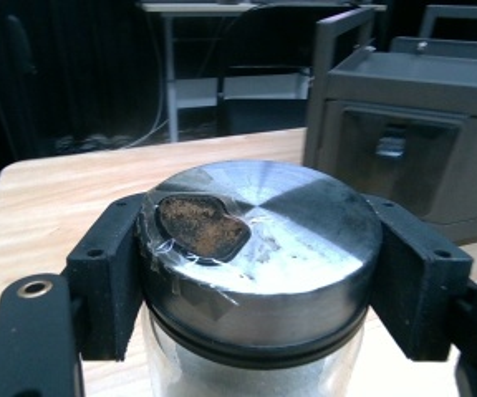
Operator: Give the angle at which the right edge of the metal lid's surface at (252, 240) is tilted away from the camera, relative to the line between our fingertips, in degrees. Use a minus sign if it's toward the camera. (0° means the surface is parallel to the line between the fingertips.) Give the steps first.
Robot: Normal (right, down, forward): (0.05, -0.81, -0.58)
Line between the fingertips: (1.00, 0.00, 0.07)
Result: 0
